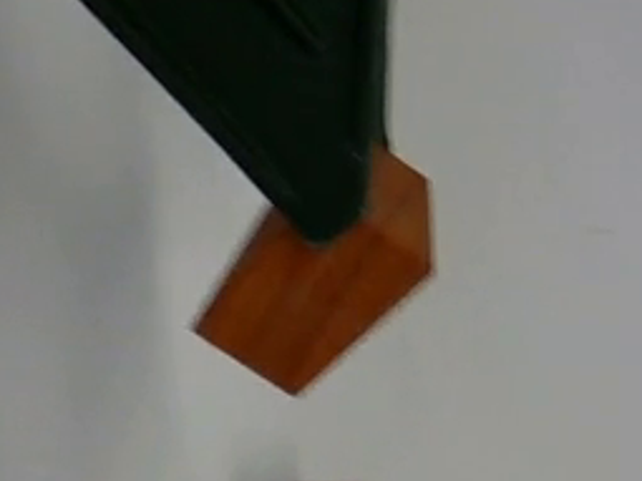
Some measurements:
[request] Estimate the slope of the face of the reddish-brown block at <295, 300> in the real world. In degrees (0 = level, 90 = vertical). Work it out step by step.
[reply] Normal (right, down, forward): [0.02, 0.41, -0.91]
Up: [0.25, -0.50, -0.83]
Result: 56°.
